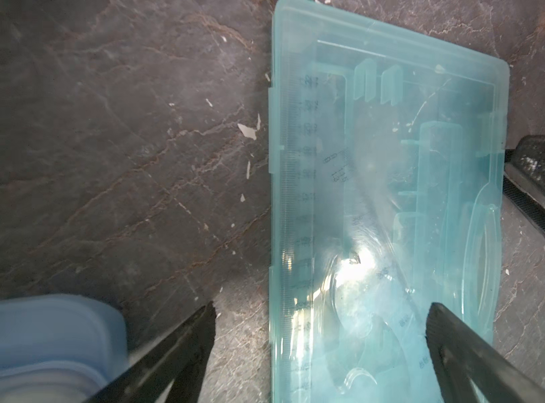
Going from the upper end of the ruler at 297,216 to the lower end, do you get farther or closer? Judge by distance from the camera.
farther
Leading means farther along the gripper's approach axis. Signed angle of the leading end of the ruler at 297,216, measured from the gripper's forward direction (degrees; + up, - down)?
67
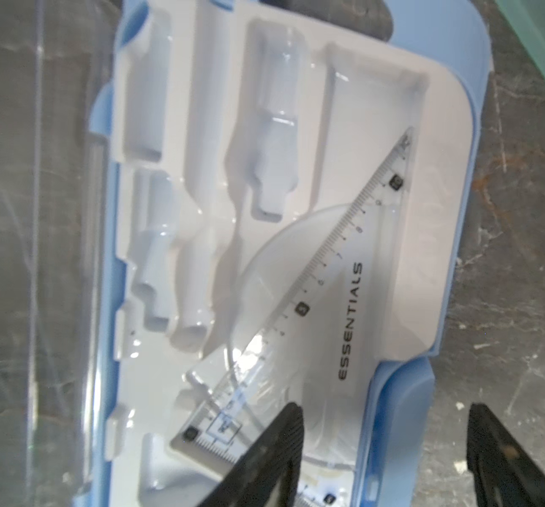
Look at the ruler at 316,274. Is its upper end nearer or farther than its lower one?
nearer
